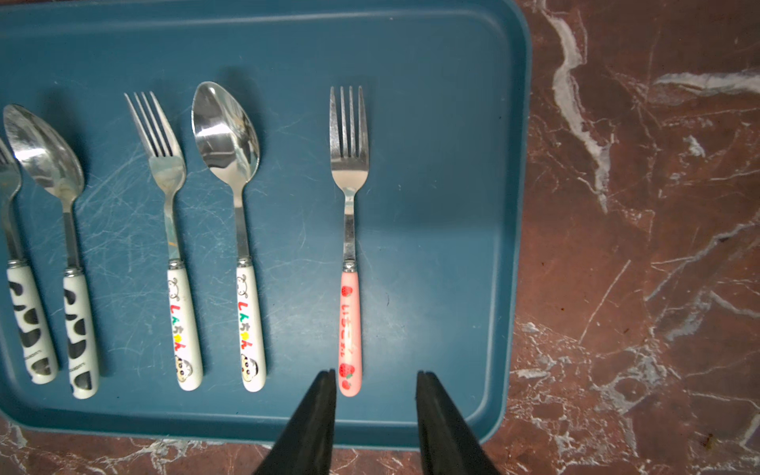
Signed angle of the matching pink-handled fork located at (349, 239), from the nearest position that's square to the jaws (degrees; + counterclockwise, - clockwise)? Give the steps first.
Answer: Ends: upper (349, 85); lower (349, 396)
Axis, lower to upper (right, down, forward): (0.01, -1.00, -0.07)
Fingers: (-0.01, -0.46, 0.89)
Result: 0
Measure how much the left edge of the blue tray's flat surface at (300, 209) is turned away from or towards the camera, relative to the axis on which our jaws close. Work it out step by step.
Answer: Normal (right, down, forward): (-0.03, 0.17, -0.99)
Line between the fingertips: (1.00, 0.01, 0.02)
Result: 3 degrees away
